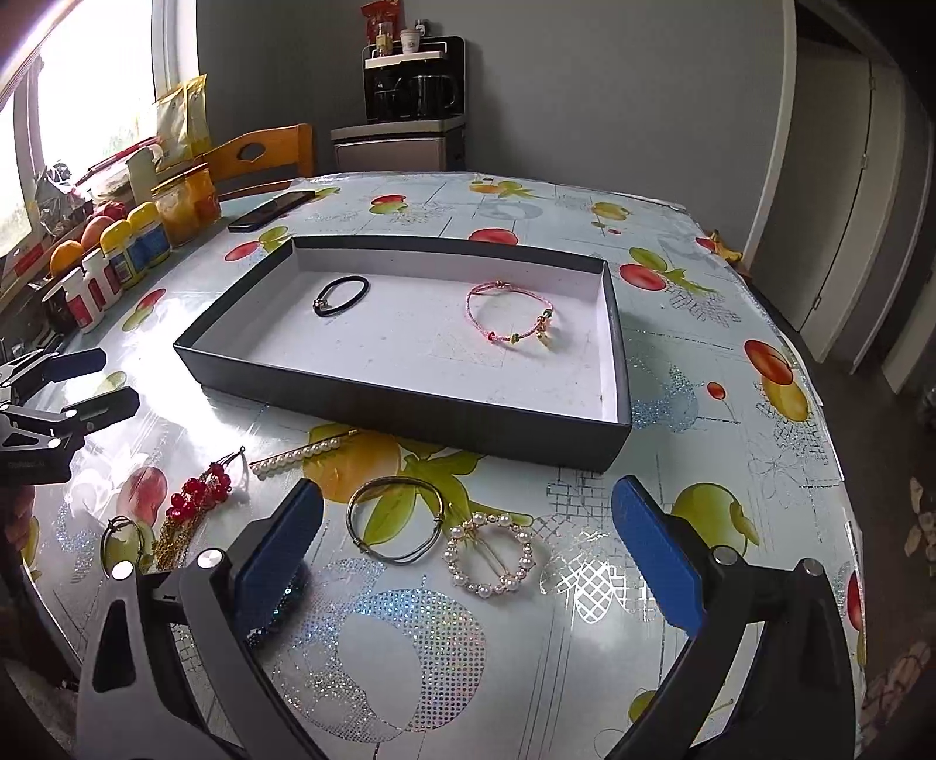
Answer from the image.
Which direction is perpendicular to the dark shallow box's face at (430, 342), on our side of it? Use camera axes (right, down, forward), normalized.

(0.00, -0.69, -0.72)

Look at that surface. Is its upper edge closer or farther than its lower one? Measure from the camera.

farther

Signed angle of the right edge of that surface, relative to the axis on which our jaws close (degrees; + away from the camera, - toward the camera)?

-1

